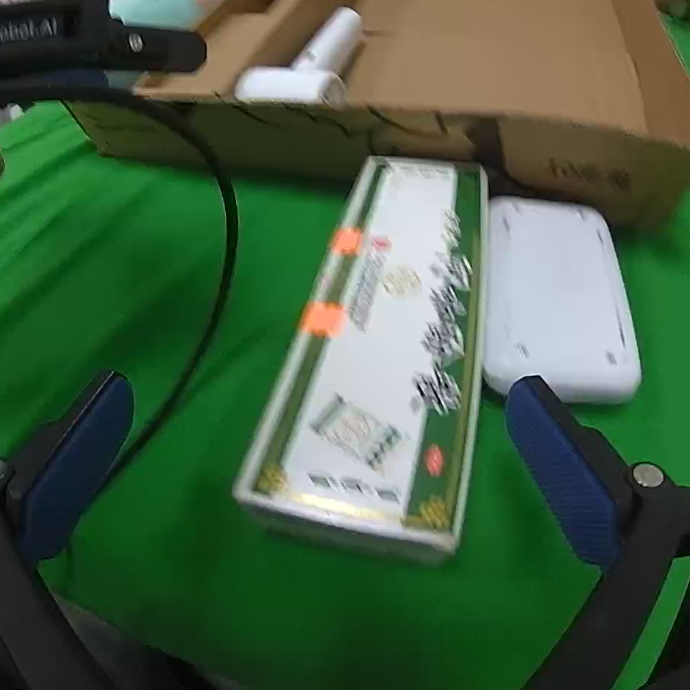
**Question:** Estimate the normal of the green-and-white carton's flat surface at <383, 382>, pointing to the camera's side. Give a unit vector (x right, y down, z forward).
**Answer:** x=-0.08, y=-0.60, z=-0.80

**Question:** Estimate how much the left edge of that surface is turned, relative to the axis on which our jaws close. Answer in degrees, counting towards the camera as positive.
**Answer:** -7

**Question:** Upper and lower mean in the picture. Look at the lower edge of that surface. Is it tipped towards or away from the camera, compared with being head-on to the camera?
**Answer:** towards

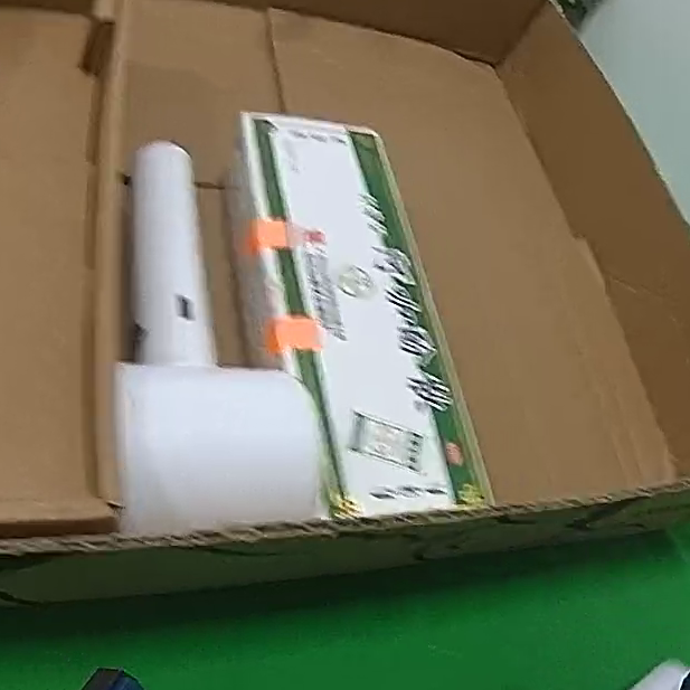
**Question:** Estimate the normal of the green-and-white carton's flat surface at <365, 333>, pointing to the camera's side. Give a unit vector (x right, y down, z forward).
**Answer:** x=0.38, y=-0.53, z=-0.76

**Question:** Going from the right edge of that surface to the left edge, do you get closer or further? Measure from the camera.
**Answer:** closer

